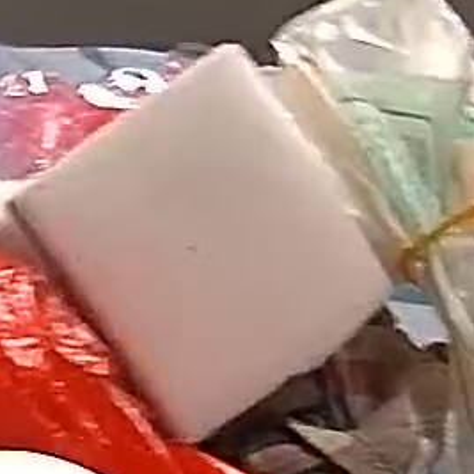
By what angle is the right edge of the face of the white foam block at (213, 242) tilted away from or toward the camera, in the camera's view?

away by 18 deg

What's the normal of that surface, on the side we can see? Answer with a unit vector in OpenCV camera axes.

x=0.33, y=-0.08, z=-0.94

